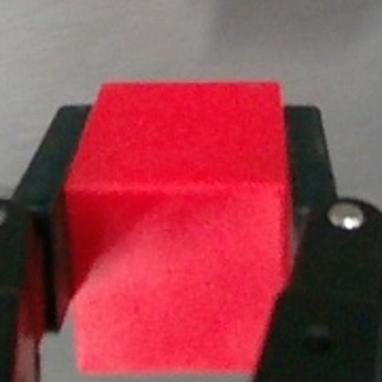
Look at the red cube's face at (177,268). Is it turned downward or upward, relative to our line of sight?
Down.
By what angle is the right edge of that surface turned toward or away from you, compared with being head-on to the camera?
3° toward.
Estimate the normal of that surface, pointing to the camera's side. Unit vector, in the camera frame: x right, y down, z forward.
(-0.02, 0.51, -0.86)
